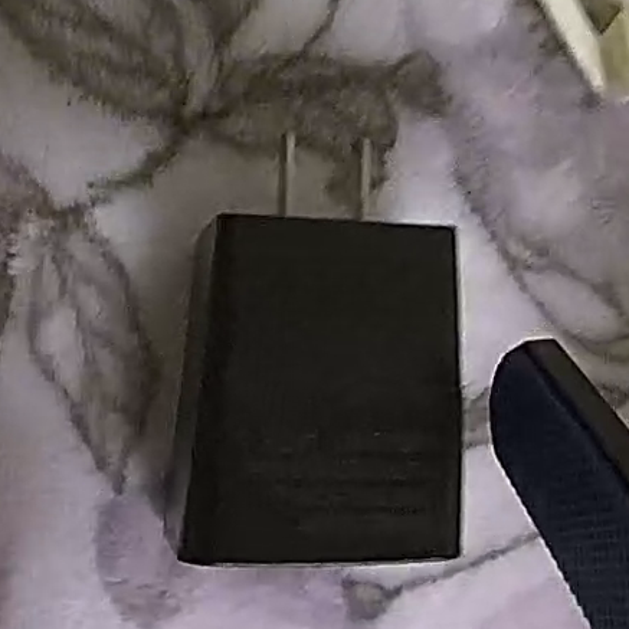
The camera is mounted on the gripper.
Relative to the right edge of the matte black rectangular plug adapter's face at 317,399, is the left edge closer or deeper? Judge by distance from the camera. Closer
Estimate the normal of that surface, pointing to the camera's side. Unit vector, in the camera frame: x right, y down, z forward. [0.21, -0.10, -0.97]
